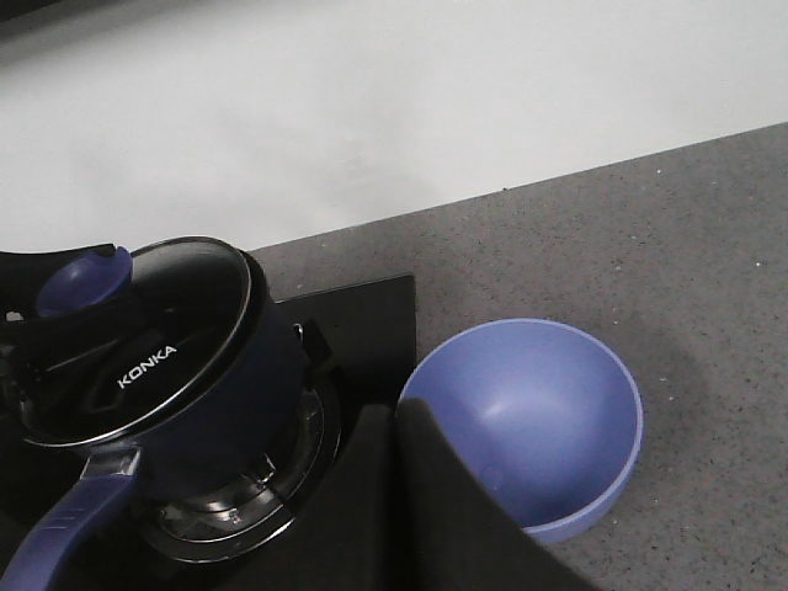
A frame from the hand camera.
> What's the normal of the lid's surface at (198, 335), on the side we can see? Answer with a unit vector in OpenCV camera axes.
[-0.26, -0.69, -0.68]
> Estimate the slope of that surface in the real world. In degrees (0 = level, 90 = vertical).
2°
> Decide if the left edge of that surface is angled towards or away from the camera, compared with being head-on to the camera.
Away
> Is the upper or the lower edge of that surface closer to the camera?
Lower
